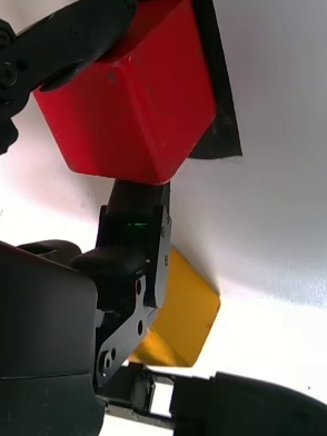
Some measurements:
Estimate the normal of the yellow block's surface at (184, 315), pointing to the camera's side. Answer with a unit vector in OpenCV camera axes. [0.62, -0.34, -0.71]
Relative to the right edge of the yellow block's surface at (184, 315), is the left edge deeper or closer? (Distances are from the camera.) closer
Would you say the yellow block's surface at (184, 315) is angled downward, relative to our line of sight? no
